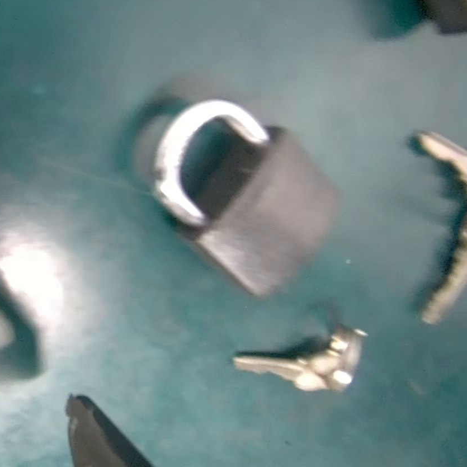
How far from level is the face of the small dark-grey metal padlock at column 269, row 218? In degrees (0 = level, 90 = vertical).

1 deg

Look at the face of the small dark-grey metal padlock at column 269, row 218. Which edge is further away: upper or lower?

the lower edge

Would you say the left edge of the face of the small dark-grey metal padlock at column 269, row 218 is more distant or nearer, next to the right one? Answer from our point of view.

nearer

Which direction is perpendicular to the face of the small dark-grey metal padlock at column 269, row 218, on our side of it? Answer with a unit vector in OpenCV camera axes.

x=0.71, y=0.32, z=-0.63

